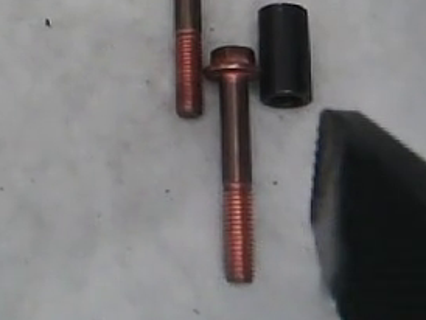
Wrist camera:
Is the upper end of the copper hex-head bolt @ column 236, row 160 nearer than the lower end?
nope
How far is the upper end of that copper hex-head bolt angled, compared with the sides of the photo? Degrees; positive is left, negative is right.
2
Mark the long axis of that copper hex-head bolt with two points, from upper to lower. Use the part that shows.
column 232, row 47 and column 240, row 283
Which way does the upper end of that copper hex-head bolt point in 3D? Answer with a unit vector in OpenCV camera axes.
(0.00, -0.99, 0.15)
